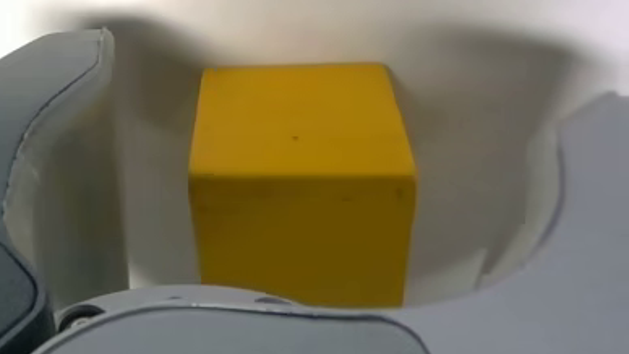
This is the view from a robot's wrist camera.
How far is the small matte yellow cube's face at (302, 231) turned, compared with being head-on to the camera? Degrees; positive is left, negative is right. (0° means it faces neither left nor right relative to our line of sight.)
-7
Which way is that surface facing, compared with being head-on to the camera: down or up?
down
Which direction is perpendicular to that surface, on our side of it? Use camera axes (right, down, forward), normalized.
(0.13, 0.53, -0.84)
